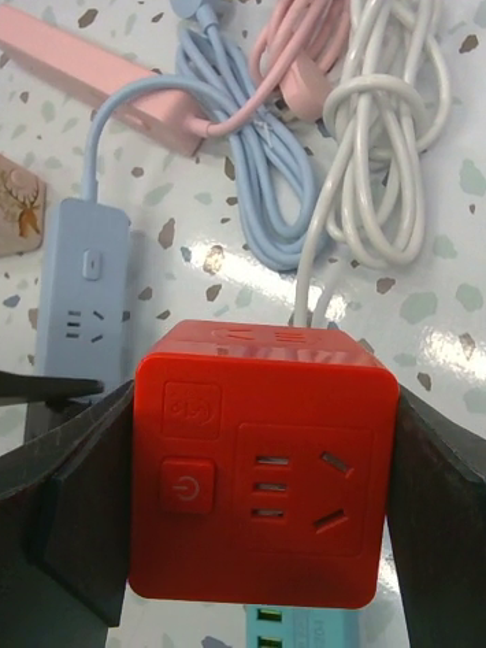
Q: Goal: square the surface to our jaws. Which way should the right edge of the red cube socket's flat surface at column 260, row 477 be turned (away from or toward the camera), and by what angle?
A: Turn it toward the camera by 1°.
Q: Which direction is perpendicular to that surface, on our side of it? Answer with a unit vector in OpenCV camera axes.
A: (-0.03, 0.06, -1.00)
